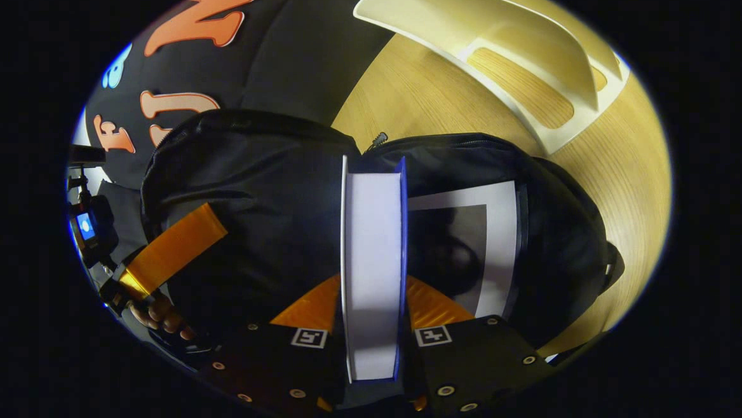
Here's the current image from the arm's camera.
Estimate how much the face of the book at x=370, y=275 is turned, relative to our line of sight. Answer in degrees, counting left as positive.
-2
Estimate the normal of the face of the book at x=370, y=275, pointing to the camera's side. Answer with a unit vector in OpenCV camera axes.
(0.03, -0.15, -0.99)
